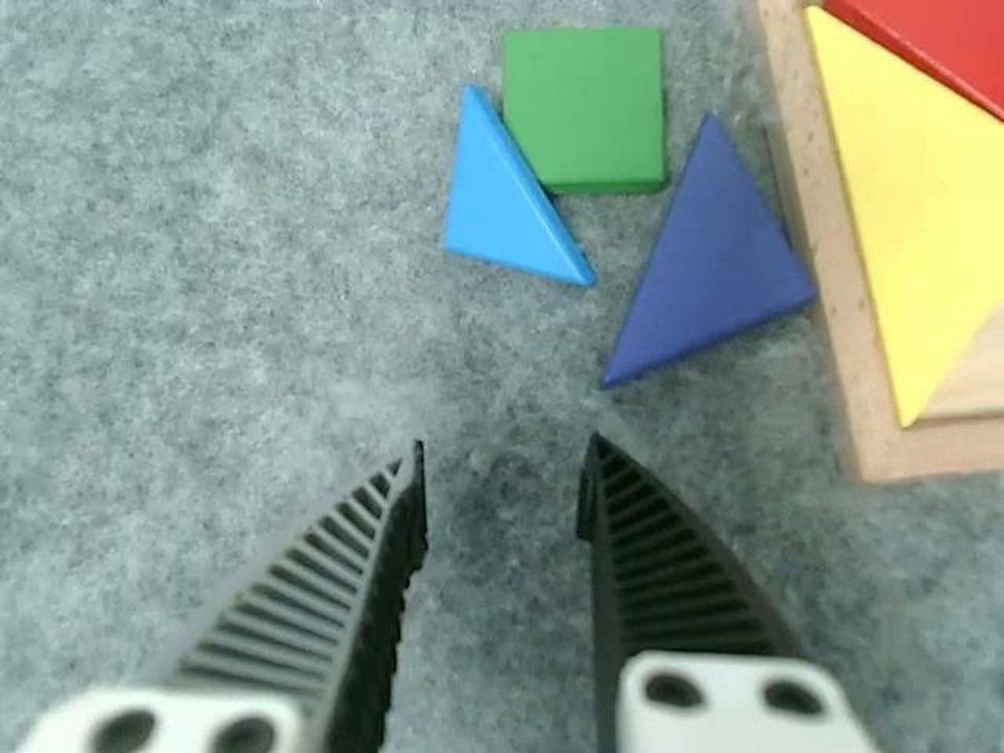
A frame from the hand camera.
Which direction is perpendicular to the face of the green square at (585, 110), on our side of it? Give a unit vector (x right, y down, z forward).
[-0.04, -0.13, -0.99]
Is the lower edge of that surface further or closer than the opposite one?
closer
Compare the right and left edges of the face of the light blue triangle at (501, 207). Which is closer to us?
right
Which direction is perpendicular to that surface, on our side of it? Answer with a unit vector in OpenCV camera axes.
[-0.32, 0.19, -0.93]
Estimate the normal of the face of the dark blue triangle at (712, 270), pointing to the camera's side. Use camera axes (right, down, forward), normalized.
[-0.09, -0.23, -0.97]
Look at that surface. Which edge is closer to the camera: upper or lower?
lower
